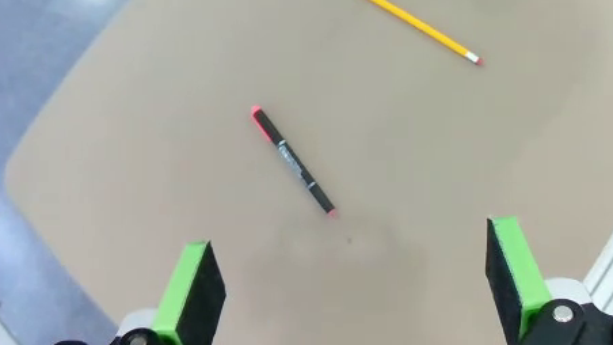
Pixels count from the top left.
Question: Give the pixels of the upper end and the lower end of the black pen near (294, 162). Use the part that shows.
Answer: (252, 107) and (336, 217)

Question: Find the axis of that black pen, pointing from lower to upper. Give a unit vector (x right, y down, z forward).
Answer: (-0.60, -0.78, 0.17)

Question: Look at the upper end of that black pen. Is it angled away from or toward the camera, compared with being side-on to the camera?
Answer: Away

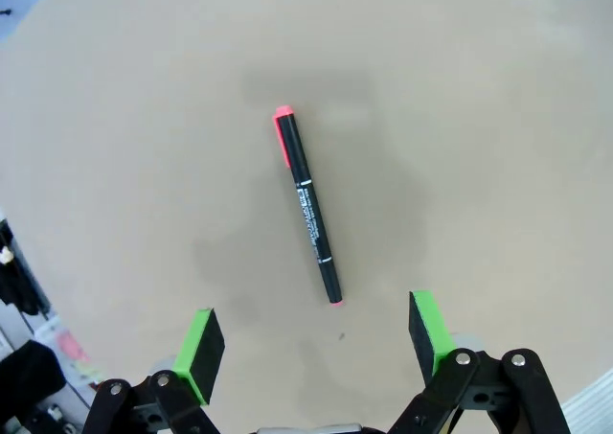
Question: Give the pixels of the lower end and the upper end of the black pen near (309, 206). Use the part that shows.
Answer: (338, 305) and (281, 106)

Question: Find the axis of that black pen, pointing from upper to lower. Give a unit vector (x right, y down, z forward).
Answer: (0.28, 0.94, 0.21)

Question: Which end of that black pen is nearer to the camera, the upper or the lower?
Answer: Upper

